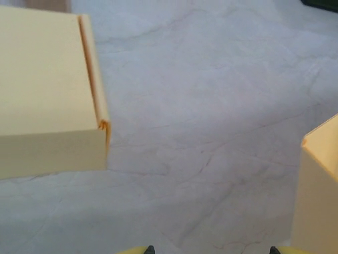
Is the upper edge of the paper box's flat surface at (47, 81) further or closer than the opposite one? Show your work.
Normal (right, down, forward): [0.21, -0.59, -0.78]
Result: further
